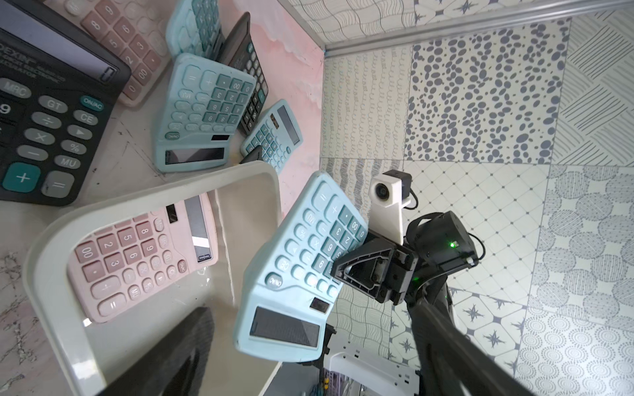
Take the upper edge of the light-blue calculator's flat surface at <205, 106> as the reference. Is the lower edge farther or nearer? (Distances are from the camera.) Farther.
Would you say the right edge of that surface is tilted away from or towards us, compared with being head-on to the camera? Away.
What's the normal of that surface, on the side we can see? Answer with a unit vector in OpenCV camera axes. [0.71, 0.69, -0.16]
